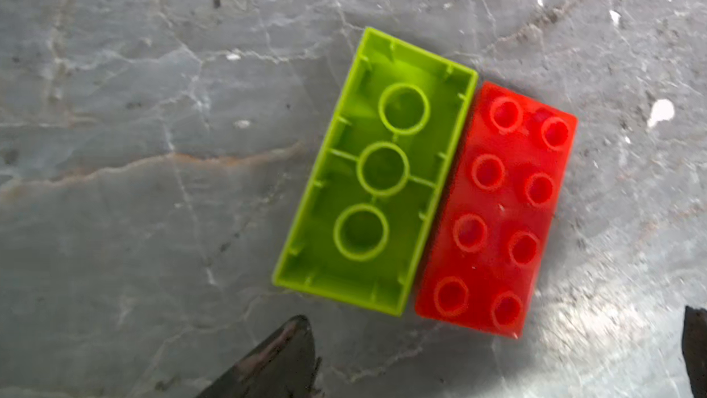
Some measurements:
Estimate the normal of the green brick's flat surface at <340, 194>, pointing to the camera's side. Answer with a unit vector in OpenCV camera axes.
x=-0.07, y=0.09, z=-0.99

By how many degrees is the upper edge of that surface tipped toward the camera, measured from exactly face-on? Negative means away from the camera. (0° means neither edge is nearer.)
4

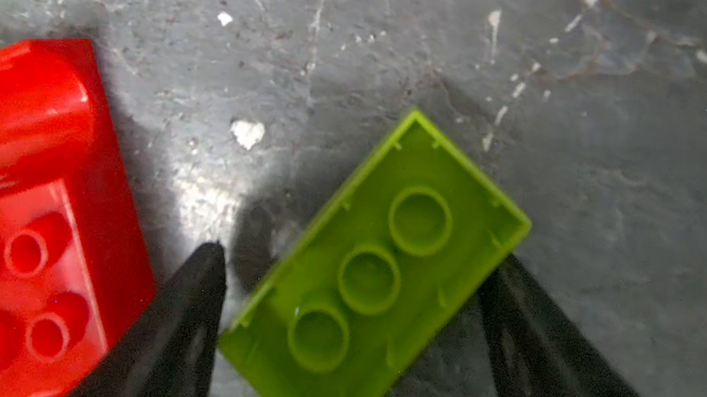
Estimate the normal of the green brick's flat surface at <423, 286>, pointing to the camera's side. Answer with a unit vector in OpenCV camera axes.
x=-0.13, y=0.25, z=-0.96

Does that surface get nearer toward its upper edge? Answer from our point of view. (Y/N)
Y

